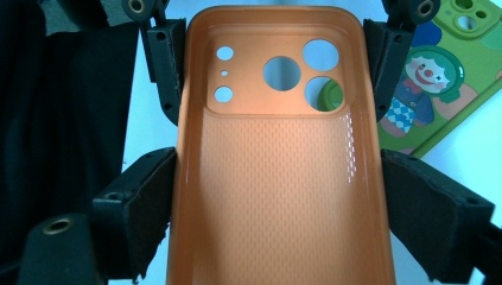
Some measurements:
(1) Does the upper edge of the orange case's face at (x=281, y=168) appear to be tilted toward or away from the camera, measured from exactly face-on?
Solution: Away from the camera.
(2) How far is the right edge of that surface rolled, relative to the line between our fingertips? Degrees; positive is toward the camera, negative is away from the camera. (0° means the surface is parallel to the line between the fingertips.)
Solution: 1
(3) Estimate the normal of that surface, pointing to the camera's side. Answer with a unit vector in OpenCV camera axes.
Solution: (-0.01, -0.30, -0.95)
